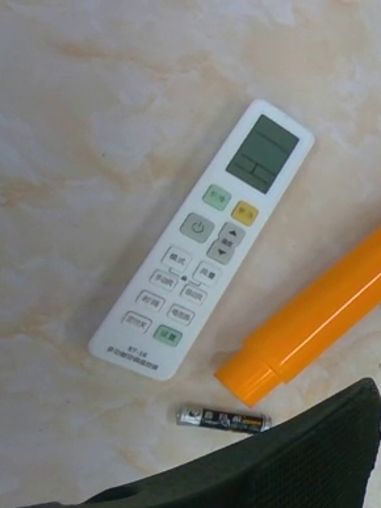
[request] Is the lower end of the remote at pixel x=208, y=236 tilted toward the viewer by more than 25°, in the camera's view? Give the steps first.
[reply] Ends: lower x=127, y=369; upper x=284, y=113
Axis, upper to lower (right, down, forward): [-0.47, 0.86, -0.19]
Result: no
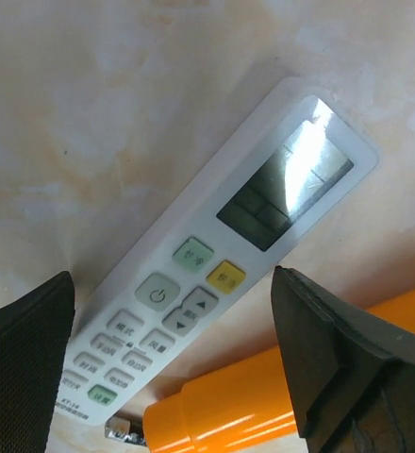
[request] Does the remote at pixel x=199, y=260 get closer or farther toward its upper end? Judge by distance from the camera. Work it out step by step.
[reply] Ends: upper x=339, y=112; lower x=55, y=410
Axis, lower to upper (right, down, forward): [0.65, -0.70, -0.28]
Result: closer
